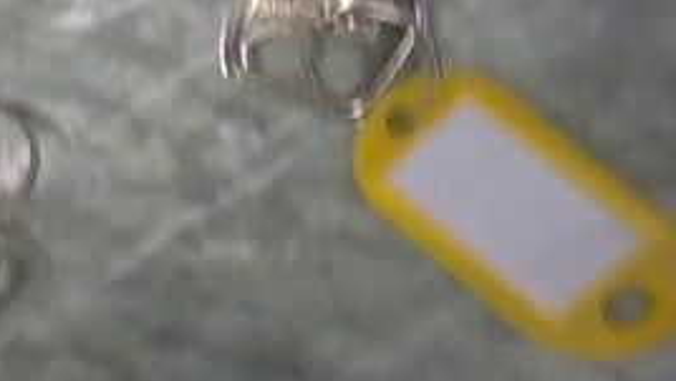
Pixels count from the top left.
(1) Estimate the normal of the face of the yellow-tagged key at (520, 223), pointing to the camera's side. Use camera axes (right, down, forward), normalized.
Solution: (0.04, 0.20, -0.98)
